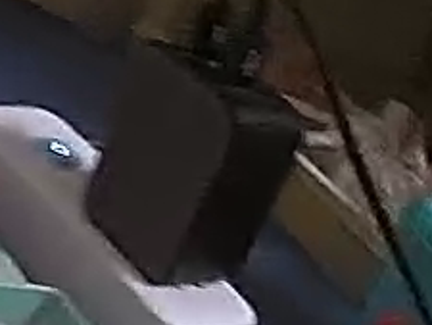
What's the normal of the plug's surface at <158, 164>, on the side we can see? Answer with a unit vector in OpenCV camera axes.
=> [-0.60, 0.03, -0.80]
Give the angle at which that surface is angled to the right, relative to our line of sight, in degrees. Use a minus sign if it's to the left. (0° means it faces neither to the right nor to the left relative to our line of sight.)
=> -39
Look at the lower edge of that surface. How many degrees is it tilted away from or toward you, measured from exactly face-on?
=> away by 3 degrees
